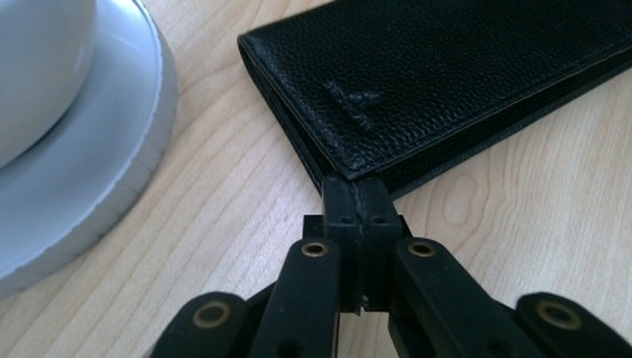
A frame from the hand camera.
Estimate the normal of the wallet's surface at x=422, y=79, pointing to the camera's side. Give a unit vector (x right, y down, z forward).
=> [-0.01, -0.44, -0.90]
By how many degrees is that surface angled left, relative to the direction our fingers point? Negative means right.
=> 1
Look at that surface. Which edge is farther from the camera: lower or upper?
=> Upper.
